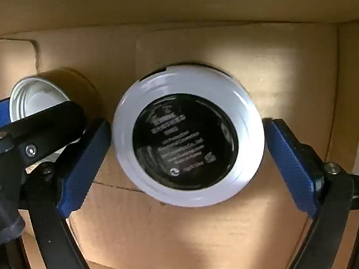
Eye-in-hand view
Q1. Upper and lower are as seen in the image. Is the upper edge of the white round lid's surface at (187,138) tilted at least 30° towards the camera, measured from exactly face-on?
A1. No.

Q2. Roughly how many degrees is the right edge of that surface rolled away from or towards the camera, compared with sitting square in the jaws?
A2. Towards by 7°.

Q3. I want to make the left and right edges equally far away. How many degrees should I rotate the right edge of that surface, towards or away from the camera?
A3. Turn it away from the camera by 7°.

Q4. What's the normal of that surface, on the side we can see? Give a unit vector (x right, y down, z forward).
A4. (-0.15, 0.34, -0.93)

